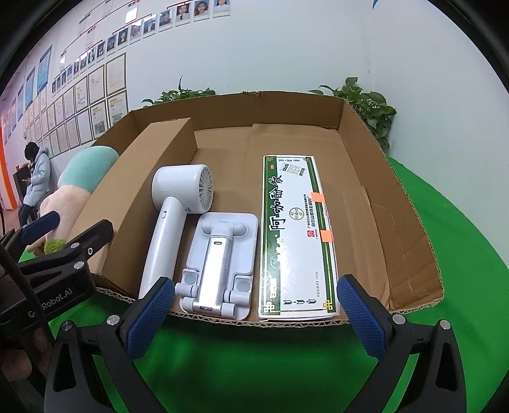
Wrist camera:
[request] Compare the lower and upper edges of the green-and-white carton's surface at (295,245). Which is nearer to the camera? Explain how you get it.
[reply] Normal (right, down, forward): x=-0.06, y=-0.61, z=-0.79
Result: Lower
